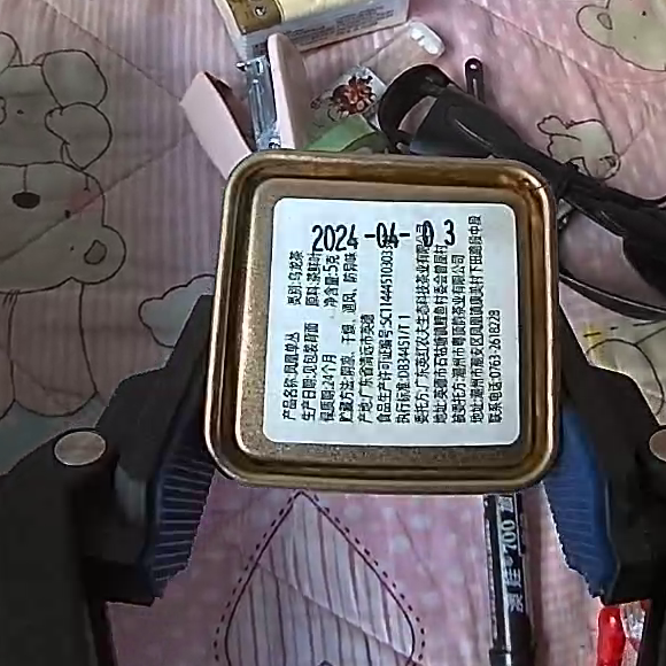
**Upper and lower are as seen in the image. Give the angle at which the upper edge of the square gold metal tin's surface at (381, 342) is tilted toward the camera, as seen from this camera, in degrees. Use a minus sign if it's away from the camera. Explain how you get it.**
Normal (right, down, forward): (-0.06, -0.11, -0.99)
Result: -5

